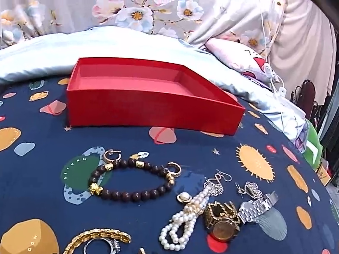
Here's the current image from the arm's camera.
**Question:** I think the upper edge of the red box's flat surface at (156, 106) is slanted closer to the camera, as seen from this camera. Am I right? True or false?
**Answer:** True

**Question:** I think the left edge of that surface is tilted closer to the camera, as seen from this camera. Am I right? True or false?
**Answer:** True

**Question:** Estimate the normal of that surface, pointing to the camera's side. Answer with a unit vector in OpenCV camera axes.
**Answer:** x=0.29, y=0.54, z=-0.79

